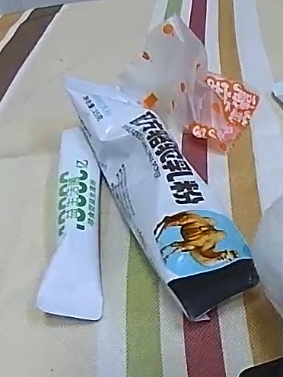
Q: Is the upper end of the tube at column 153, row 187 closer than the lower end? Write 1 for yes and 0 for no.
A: 0
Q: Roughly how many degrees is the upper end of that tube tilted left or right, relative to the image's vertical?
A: left by 33°
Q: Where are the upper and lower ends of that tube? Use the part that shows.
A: column 80, row 70 and column 232, row 301
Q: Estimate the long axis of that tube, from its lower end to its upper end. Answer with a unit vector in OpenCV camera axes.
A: x=-0.36, y=-0.55, z=0.75
